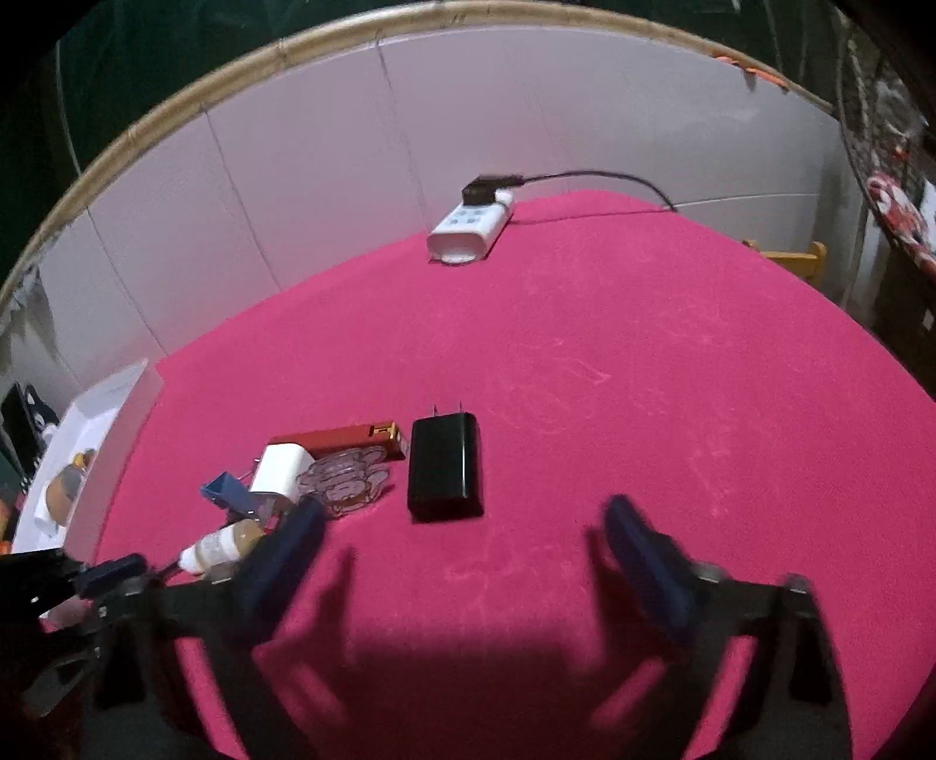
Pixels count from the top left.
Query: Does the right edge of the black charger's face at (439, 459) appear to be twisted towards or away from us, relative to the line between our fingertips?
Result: towards
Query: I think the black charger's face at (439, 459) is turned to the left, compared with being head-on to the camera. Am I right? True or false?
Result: true
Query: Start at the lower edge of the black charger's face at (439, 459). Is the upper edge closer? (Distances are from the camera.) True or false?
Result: false
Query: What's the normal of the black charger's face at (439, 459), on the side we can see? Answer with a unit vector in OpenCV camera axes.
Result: x=-0.23, y=-0.67, z=-0.71
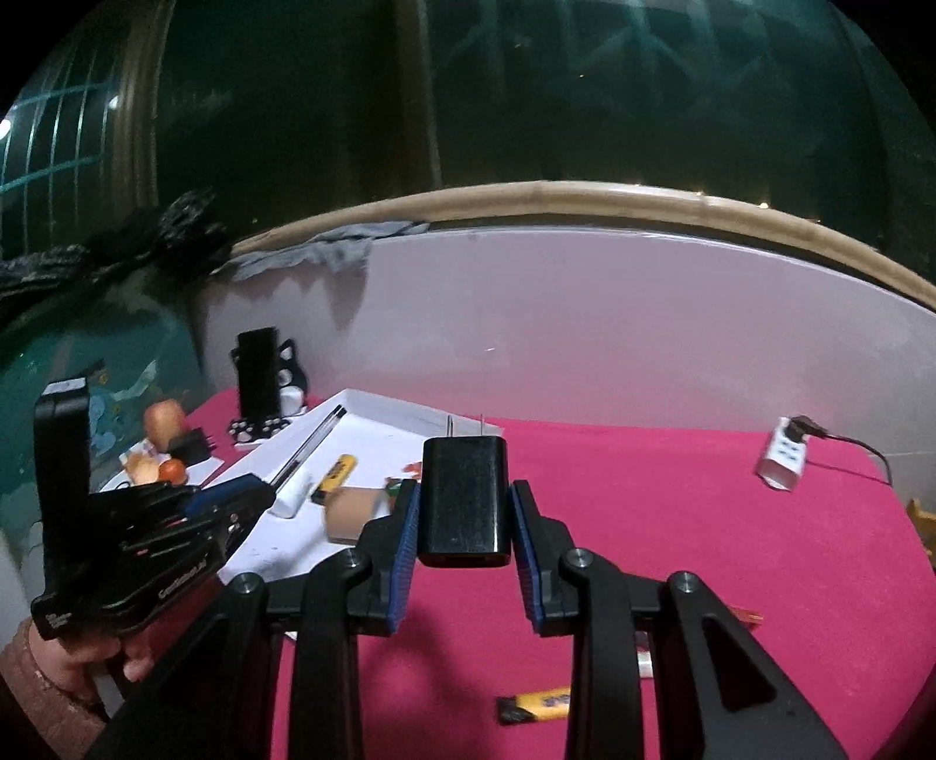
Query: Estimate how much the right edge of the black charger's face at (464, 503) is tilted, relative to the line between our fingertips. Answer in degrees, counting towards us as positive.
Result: 6
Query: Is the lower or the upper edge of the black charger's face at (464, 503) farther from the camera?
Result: upper
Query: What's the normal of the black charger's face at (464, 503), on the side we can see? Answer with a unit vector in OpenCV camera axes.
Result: x=-0.09, y=-0.66, z=-0.75
